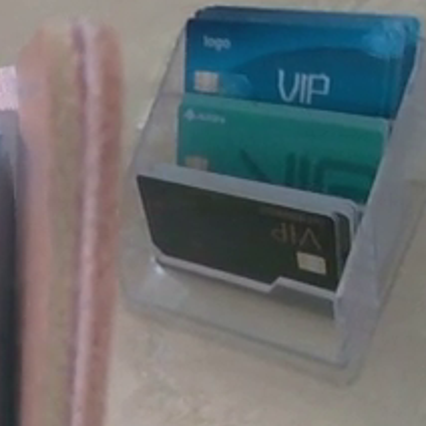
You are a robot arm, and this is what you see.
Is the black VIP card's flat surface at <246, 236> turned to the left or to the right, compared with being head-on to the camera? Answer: To the left.
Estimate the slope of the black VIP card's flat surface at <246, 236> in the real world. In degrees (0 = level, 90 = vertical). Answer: 64 degrees.
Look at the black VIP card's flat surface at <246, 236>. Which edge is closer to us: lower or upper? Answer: The upper edge.
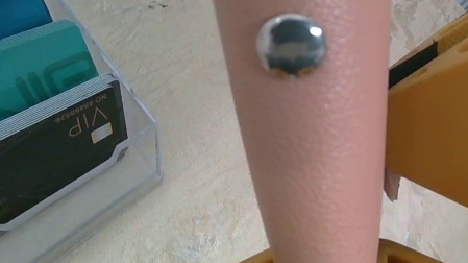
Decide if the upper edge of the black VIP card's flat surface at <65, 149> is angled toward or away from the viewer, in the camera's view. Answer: Toward the viewer.
